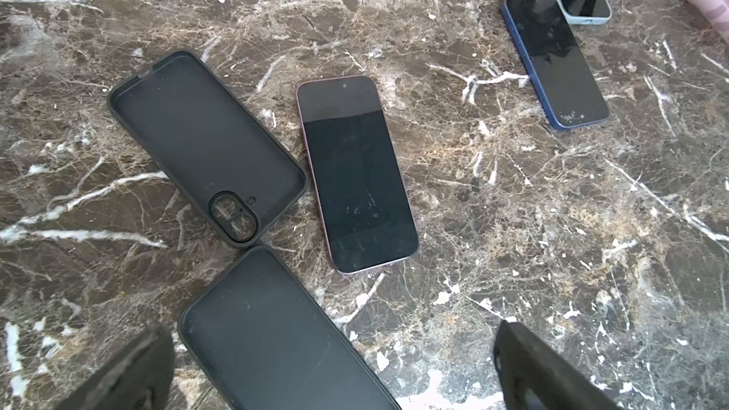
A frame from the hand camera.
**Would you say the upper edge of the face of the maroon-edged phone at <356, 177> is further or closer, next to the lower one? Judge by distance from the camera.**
further

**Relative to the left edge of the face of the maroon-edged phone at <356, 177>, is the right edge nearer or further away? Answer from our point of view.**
further away

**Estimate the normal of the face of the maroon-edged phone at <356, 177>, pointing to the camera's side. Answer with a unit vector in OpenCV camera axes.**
[0.26, -0.20, -0.95]

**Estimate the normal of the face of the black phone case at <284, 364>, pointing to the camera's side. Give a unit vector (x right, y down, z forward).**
[0.27, -0.20, -0.94]

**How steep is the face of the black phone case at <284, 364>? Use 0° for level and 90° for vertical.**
1°

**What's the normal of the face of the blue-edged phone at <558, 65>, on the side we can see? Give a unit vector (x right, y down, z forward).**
[0.26, -0.20, -0.95]

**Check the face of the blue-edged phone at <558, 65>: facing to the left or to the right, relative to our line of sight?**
right

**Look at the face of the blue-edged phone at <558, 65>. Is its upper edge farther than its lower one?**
yes

